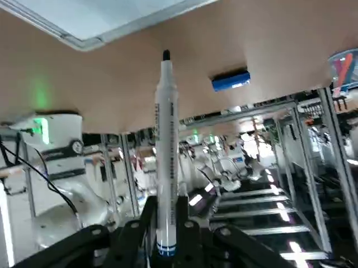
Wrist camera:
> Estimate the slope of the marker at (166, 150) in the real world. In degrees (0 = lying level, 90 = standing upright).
76 degrees
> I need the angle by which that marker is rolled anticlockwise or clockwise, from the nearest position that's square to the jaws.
0 degrees
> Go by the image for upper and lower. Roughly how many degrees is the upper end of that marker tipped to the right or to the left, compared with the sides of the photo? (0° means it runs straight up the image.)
0 degrees
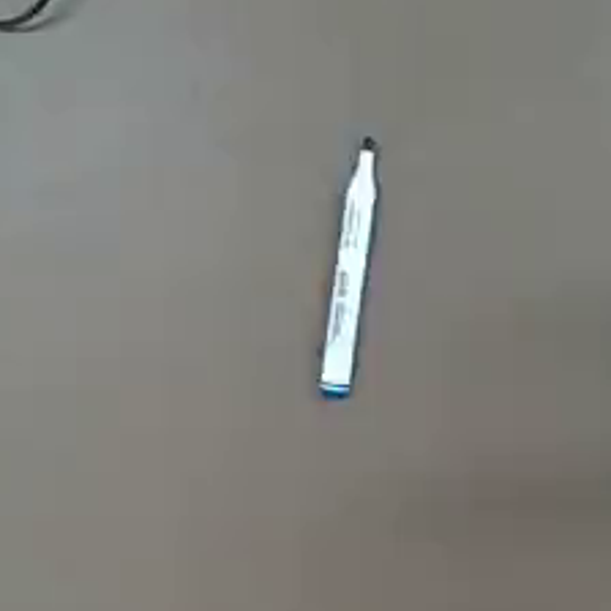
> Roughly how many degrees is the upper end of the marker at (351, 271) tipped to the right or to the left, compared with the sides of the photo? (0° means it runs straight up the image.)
8 degrees right
